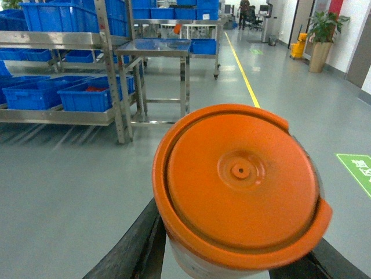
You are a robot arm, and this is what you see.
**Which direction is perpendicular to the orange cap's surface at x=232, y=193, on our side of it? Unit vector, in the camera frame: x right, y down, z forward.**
x=0.00, y=-0.26, z=-0.96

